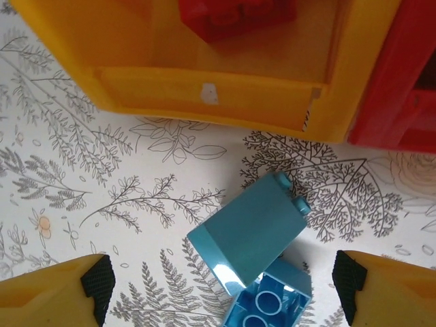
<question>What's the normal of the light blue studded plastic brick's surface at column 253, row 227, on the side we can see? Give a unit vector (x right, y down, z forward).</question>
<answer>(0.38, -0.35, -0.86)</answer>
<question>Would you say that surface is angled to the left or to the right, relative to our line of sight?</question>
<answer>to the right</answer>
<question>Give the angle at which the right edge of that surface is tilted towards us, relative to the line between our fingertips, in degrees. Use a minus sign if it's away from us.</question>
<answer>-23</answer>
